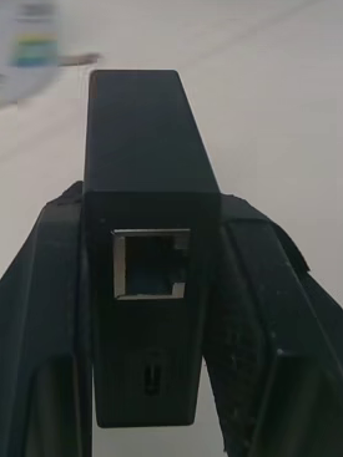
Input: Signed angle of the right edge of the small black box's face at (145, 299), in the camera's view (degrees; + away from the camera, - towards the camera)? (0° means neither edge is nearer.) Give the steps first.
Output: Normal (right, down, forward): (0.06, 0.51, -0.86)
Result: 1
